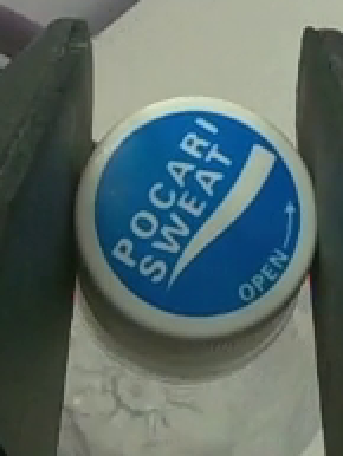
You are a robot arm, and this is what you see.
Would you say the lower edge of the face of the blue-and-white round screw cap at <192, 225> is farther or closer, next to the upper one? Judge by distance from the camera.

closer

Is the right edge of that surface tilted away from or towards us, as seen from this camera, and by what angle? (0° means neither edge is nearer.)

towards by 4°

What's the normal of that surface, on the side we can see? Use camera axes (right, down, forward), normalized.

(-0.09, -0.20, -0.98)

